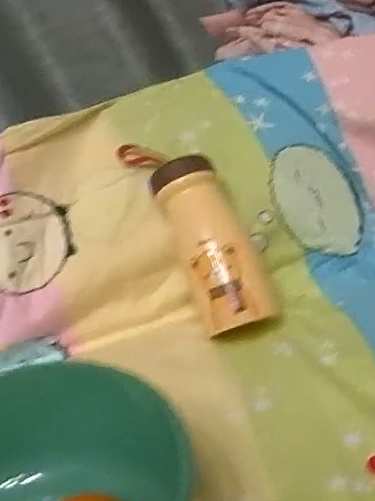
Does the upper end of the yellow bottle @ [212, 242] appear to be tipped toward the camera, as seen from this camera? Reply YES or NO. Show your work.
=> Ends: upper [169, 160]; lower [246, 327]
Axis, lower to upper (right, down, forward): [-0.37, -0.86, 0.34]
Result: NO
